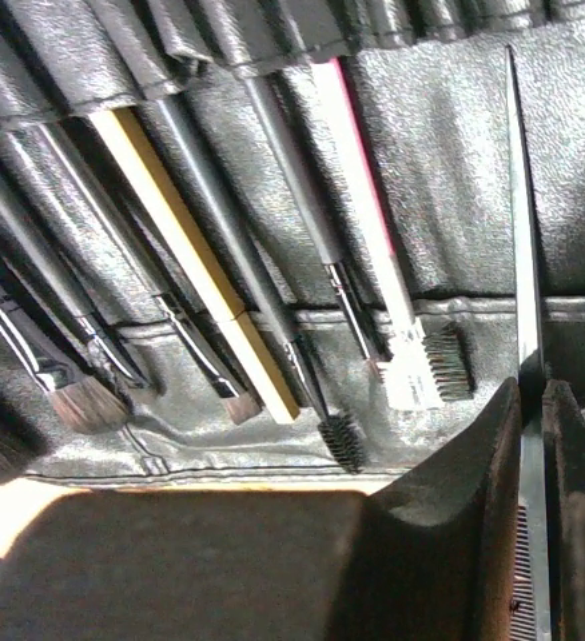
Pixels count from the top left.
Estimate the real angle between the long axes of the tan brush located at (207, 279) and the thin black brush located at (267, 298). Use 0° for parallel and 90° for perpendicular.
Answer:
1 degree.
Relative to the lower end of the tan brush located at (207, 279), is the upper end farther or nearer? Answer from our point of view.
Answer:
Nearer.
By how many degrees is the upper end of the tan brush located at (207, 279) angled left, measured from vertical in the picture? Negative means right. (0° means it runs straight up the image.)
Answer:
30
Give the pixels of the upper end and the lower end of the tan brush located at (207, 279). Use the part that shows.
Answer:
(109, 110) and (290, 422)
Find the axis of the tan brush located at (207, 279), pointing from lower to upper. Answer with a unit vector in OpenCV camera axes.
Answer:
[-0.39, -0.84, -0.38]
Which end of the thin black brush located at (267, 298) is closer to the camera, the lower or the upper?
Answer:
Upper.
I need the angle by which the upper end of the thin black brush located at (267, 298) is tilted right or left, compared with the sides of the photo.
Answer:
Left by 27 degrees.
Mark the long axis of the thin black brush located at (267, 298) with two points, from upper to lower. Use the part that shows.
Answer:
(165, 98) and (357, 472)
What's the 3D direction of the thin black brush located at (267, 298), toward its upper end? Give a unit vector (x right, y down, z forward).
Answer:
[-0.39, -0.84, -0.38]
